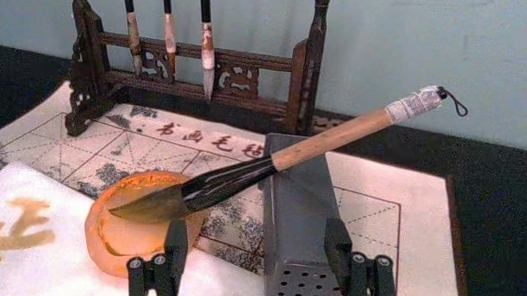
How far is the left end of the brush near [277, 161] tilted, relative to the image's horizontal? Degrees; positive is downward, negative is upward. 22
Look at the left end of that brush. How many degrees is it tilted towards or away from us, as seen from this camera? 17° away from us
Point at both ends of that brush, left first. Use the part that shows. [115, 226] and [446, 92]
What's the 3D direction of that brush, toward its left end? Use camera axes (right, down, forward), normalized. (-0.89, 0.38, 0.25)
